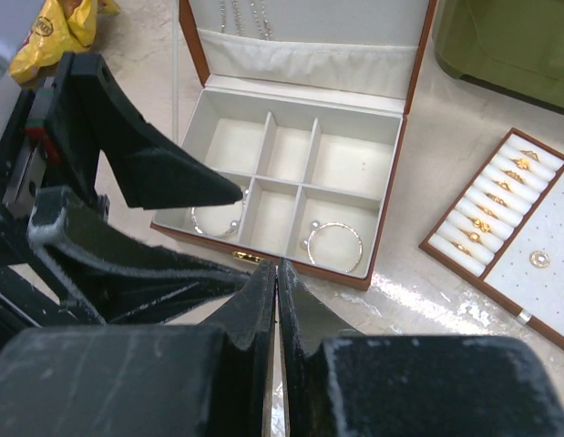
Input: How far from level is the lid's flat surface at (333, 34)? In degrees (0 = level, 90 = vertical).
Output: 72 degrees.
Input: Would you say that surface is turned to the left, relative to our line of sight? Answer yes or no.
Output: Yes.
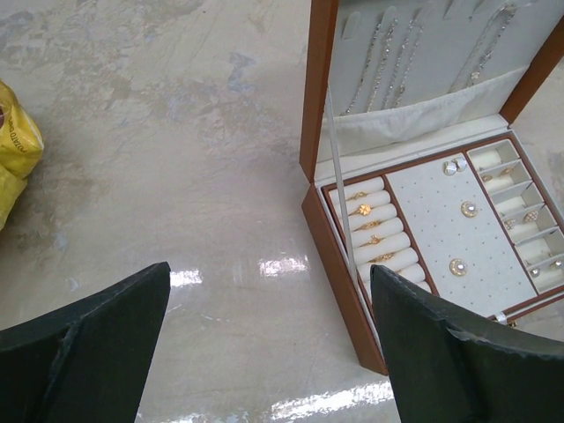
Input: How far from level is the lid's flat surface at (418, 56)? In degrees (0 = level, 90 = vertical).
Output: 75 degrees.
